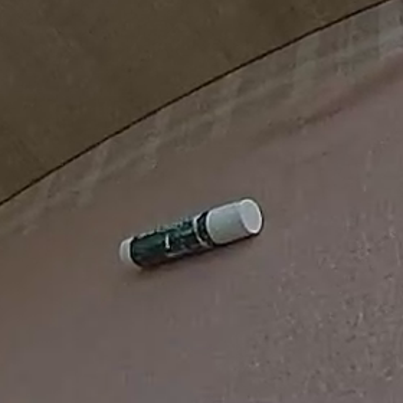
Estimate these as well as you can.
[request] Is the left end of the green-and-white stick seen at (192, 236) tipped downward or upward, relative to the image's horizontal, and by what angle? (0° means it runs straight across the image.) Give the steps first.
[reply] Ends: left (122, 260); right (262, 214)
Result: 18° downward
